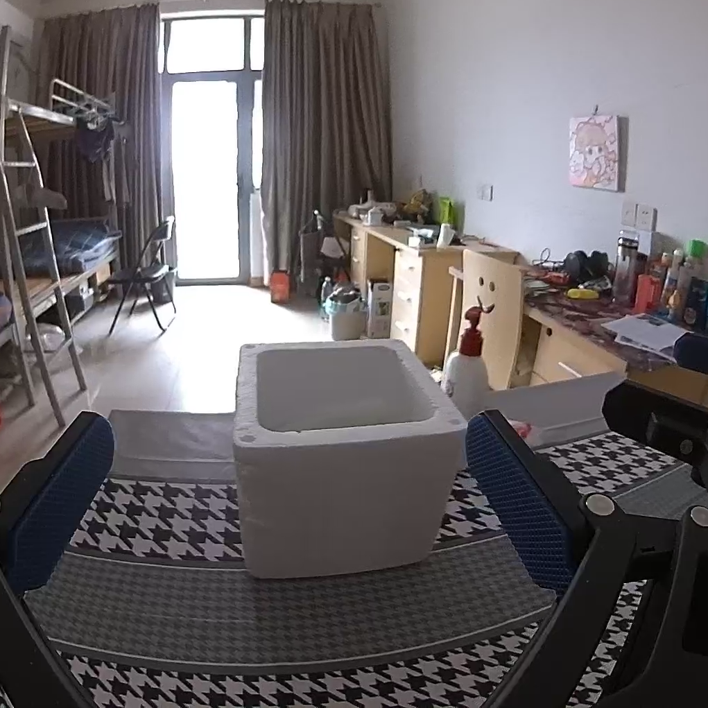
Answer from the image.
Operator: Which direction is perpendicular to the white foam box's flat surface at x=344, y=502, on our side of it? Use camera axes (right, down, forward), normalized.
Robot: (0.22, 0.42, -0.88)
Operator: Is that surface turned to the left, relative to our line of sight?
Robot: no
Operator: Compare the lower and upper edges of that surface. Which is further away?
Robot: lower
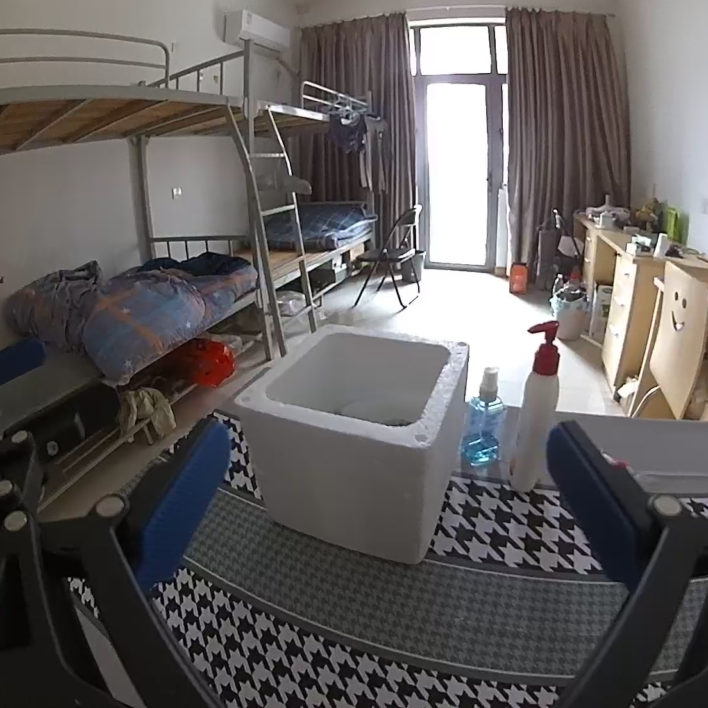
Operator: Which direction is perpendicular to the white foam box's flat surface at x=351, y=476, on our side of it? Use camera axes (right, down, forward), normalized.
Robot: (-0.40, 0.44, -0.80)
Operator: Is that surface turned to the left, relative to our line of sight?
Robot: yes
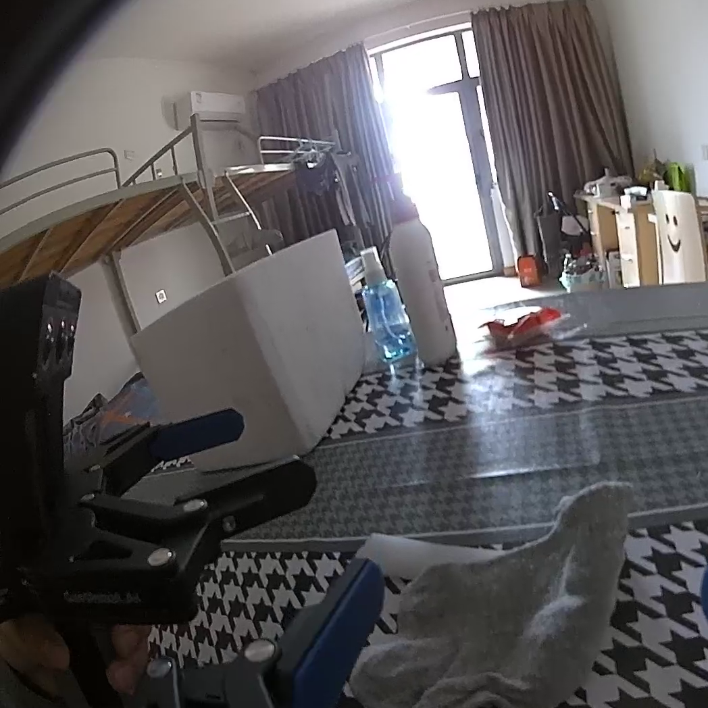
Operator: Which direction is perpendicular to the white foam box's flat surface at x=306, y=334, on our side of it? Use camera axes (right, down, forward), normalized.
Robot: (0.87, -0.16, -0.46)
